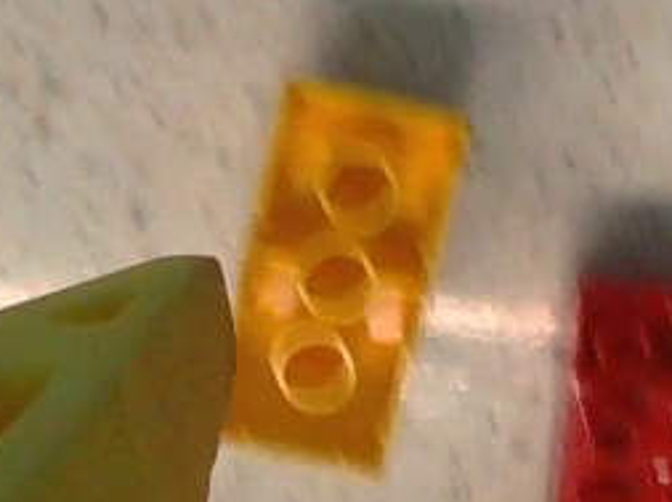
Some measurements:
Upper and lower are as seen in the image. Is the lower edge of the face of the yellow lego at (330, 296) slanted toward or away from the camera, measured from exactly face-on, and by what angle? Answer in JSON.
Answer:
{"direction": "away", "degrees": 23}
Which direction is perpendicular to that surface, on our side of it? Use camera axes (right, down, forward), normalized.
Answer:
(-0.15, 0.34, -0.93)
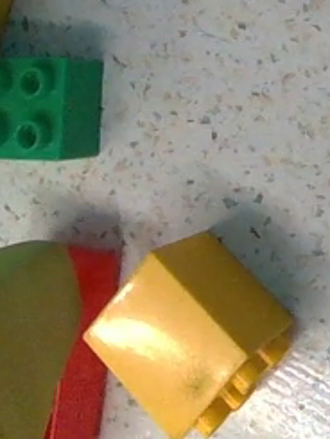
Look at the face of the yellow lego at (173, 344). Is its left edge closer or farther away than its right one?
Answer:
farther away
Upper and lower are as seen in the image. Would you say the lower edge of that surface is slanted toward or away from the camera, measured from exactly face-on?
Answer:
away
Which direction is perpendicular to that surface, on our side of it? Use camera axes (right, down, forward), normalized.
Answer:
(-0.51, 0.13, -0.85)
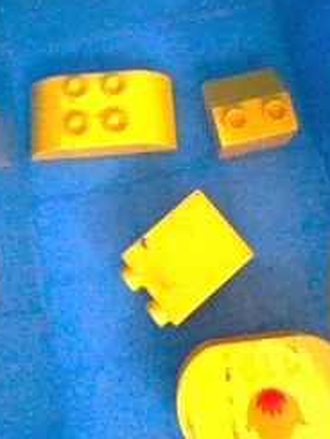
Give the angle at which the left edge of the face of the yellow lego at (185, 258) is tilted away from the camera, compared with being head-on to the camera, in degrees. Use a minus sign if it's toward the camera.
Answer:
1
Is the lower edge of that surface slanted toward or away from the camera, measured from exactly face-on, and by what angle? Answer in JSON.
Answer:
{"direction": "toward", "degrees": 2}
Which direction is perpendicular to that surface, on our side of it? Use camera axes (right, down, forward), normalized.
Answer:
(-0.04, -0.08, -1.00)
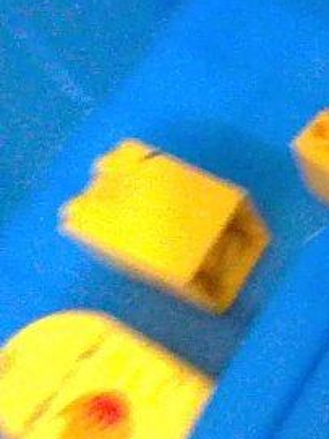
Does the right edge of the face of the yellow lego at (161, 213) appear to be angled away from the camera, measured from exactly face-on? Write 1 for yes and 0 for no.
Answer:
0
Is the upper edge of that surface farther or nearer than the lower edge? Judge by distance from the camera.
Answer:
farther
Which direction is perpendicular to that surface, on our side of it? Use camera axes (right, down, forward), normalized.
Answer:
(-0.35, -0.41, -0.84)
